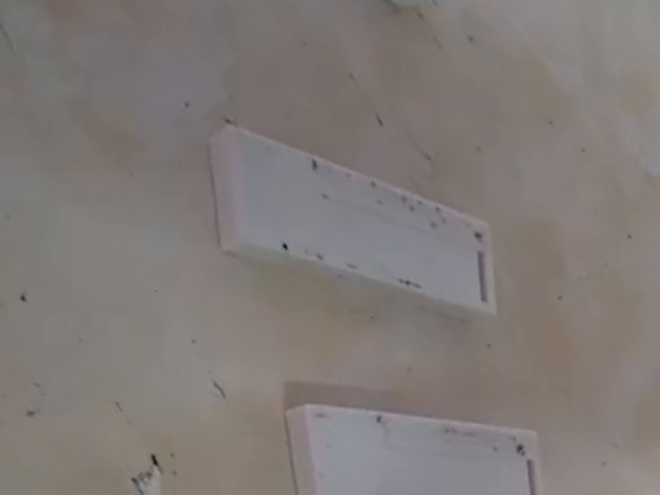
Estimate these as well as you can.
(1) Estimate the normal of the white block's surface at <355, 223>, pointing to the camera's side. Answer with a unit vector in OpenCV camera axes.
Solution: x=0.55, y=-0.26, z=-0.79
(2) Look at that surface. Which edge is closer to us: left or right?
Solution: Left.
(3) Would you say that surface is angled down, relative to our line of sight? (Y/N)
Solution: N
